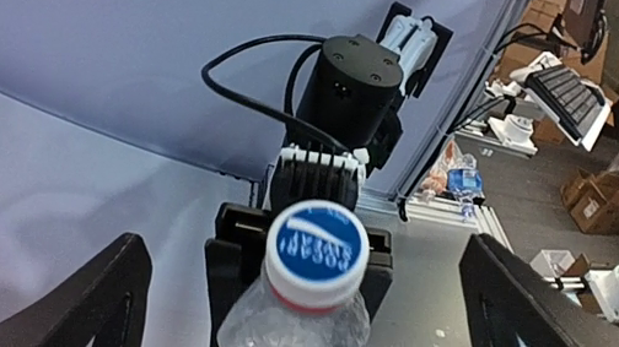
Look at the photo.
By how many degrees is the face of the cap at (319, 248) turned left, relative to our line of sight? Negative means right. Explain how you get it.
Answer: Normal (right, down, forward): x=0.06, y=-0.43, z=-0.90
Result: -5
